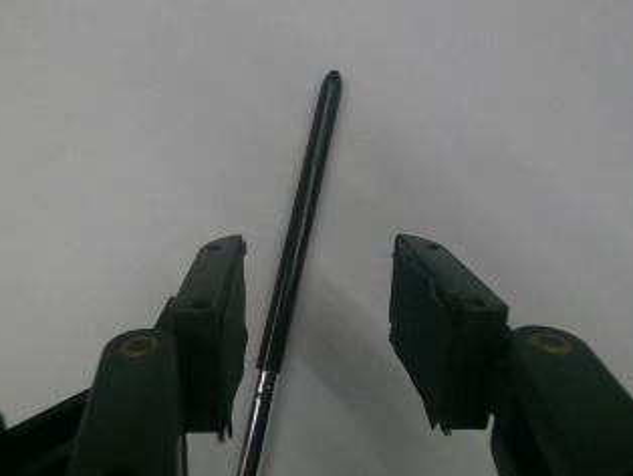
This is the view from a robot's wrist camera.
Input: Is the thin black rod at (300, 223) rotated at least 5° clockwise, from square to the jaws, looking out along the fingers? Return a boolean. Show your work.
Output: Ends: upper (335, 71); lower (266, 370)
Axis, lower to upper (right, down, forward): x=0.21, y=-0.95, z=0.22
Fingers: x=-0.08, y=-0.30, z=0.95
Result: True
